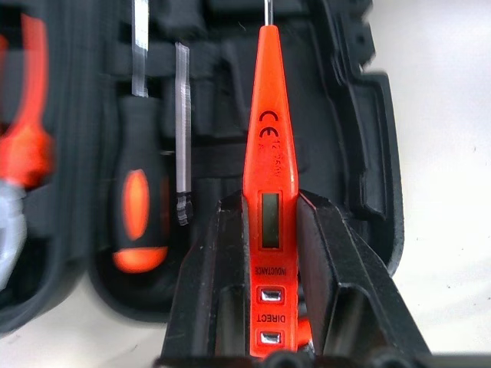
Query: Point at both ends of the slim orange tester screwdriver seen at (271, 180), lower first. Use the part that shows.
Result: (276, 357) and (265, 0)
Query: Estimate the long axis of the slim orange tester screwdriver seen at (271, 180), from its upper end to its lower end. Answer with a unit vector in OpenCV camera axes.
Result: [0.03, 1.00, -0.02]
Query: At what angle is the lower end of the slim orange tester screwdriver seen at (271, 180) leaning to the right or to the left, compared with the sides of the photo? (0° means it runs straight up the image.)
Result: To the right by 2°
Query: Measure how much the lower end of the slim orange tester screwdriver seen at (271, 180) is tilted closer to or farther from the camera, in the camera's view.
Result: Closer to the camera by 2°
